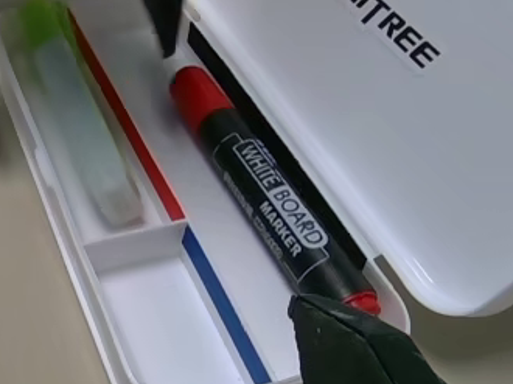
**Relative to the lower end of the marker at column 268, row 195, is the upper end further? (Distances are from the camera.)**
Yes

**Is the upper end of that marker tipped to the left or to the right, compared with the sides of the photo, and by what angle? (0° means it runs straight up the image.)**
To the left by 34°

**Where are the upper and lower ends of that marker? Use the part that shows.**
column 181, row 68 and column 356, row 326

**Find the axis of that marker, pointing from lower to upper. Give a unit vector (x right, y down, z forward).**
x=-0.46, y=-0.70, z=0.54

